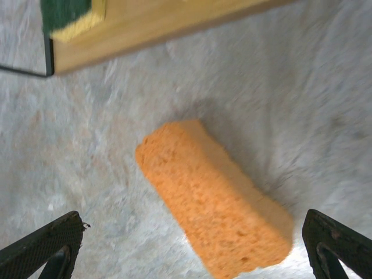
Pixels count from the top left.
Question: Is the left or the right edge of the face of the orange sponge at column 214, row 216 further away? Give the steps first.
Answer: Normal (right, down, forward): x=-0.51, y=0.03, z=-0.86
Result: left

